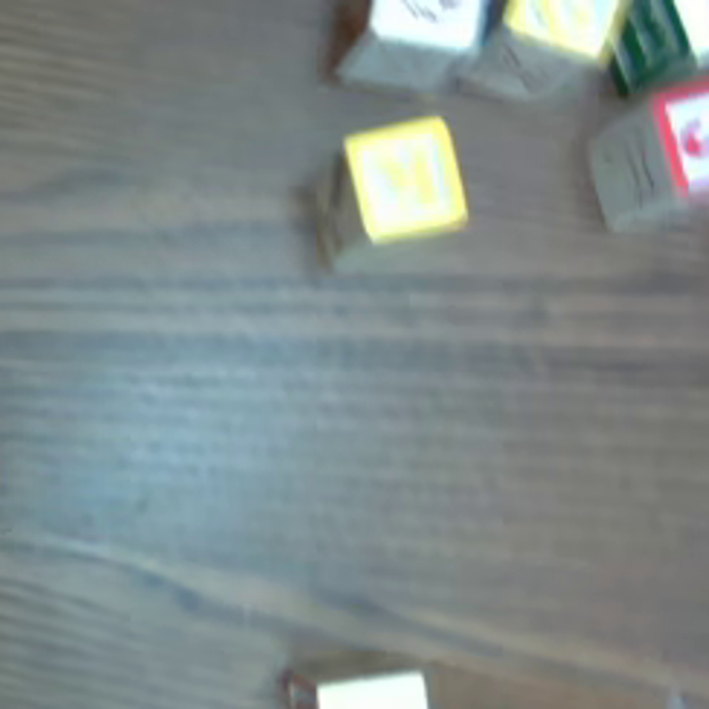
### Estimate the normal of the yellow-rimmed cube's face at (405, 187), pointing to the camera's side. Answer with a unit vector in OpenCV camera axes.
(0.35, -0.14, -0.93)

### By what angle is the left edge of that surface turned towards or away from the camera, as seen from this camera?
Towards the camera by 23°.

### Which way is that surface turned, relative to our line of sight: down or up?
Up.

